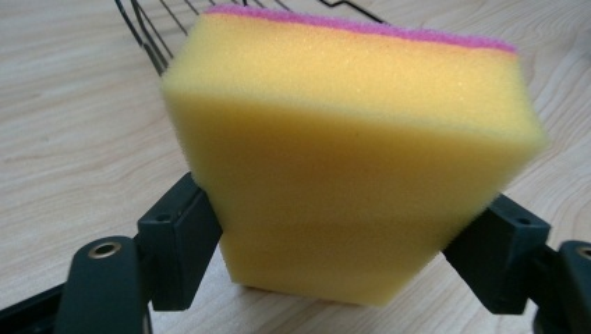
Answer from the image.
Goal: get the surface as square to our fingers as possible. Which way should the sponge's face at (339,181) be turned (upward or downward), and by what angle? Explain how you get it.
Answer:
Normal (right, down, forward): [-0.15, 0.76, -0.63]
Fingers: [0.00, -0.32, 0.95]
Result: Turn it 32° up
